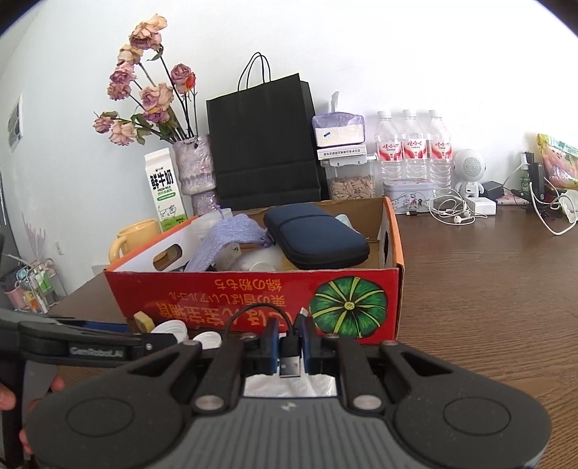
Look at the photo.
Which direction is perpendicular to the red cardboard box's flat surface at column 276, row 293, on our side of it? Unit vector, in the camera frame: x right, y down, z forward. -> (-0.28, 0.38, -0.88)
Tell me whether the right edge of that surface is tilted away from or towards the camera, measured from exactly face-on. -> towards the camera
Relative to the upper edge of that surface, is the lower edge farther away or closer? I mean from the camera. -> farther away
